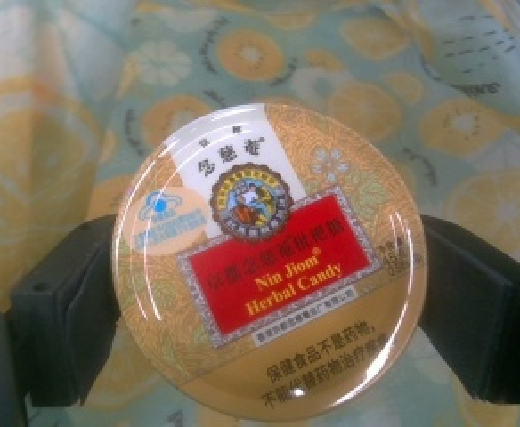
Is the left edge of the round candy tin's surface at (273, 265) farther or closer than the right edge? closer
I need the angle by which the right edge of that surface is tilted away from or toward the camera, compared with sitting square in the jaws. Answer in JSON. {"direction": "away", "degrees": 2}
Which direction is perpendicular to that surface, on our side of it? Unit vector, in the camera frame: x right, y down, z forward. (0.12, -0.20, -0.97)
